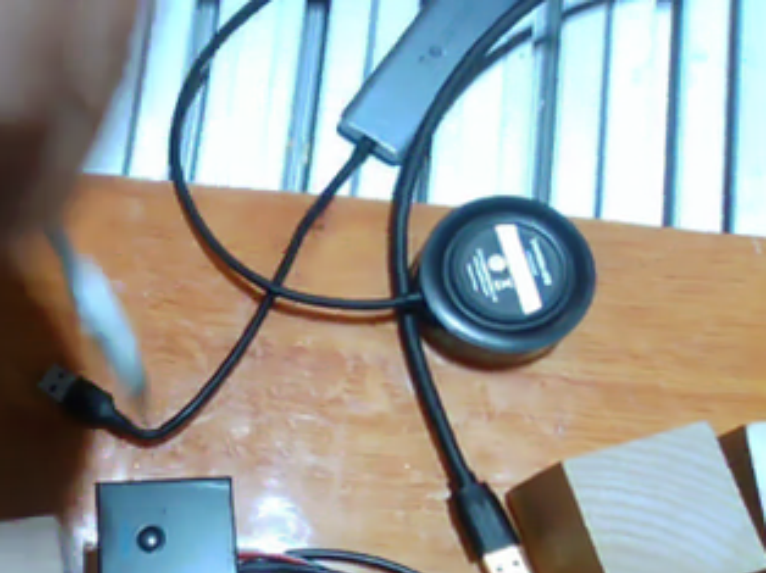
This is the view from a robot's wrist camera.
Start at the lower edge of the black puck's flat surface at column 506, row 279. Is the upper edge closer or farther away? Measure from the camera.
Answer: farther away
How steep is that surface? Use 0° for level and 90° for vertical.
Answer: 13 degrees
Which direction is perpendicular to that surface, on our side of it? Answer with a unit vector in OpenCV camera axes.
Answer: x=0.06, y=-0.33, z=-0.94
